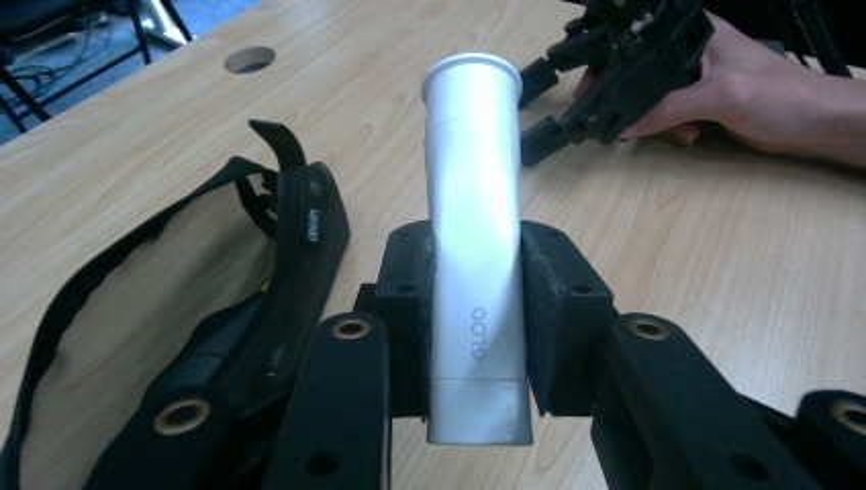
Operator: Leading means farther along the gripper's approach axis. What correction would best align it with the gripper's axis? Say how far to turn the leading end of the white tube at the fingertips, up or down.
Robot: turn it 52 degrees down
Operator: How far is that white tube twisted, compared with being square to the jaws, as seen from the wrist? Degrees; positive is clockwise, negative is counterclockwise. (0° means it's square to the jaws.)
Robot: -1
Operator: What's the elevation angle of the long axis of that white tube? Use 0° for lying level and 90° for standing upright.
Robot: 17 degrees
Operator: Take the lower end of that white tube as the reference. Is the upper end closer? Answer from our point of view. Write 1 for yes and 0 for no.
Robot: 0
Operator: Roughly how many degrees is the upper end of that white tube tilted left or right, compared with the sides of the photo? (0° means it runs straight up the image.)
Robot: 3 degrees left
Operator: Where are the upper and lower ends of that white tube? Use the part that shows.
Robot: (465, 53) and (485, 445)
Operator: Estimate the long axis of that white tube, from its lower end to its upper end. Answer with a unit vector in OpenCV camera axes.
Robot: (-0.01, -0.94, 0.34)
